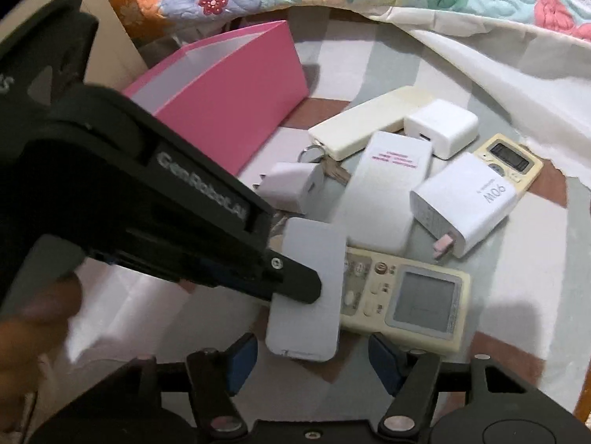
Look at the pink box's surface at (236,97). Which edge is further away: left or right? the right edge
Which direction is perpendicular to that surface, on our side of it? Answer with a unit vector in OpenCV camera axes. (0.82, 0.22, -0.52)
